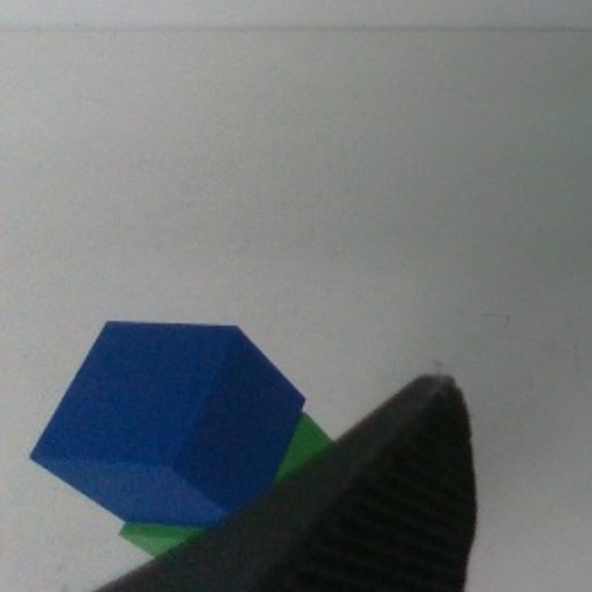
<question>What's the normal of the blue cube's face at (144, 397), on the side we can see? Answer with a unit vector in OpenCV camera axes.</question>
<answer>(-0.42, -0.53, -0.74)</answer>
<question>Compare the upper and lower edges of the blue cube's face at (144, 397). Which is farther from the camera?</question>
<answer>Upper</answer>
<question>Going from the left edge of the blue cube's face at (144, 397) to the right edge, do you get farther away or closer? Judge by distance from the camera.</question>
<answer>Closer</answer>
